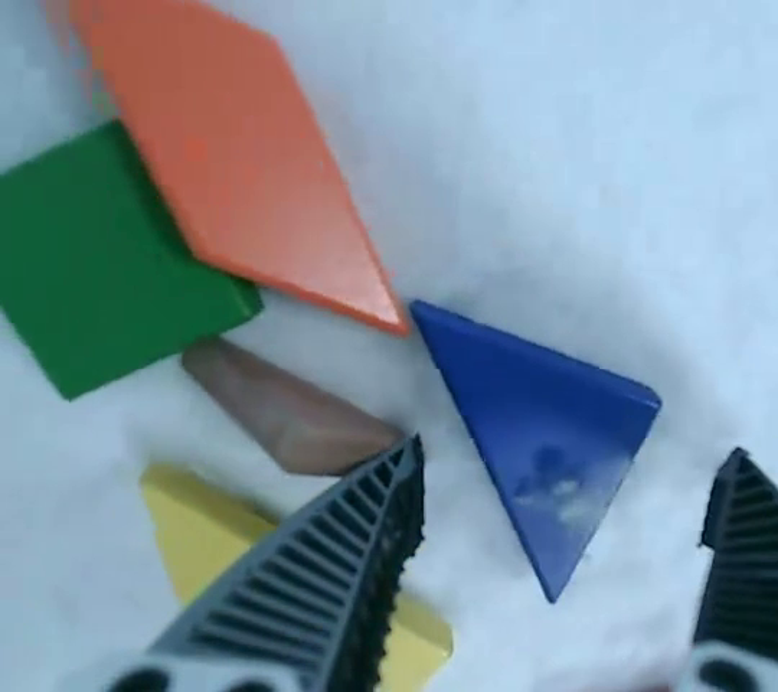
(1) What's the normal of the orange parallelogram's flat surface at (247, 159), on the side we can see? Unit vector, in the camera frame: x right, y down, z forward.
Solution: (0.31, 0.11, -0.94)
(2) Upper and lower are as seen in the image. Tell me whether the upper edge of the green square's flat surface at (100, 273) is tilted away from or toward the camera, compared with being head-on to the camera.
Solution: Toward the camera.
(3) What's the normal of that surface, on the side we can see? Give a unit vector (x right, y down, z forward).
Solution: (-0.06, 0.29, -0.95)
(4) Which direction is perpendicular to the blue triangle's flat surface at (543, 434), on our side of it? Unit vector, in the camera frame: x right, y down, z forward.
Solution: (-0.03, 0.32, -0.95)
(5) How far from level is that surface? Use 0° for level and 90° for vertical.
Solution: 0°.
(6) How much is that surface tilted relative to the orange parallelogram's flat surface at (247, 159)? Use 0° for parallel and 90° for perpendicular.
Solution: 23°.
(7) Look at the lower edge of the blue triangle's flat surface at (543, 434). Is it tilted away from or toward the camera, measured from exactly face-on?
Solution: Away from the camera.
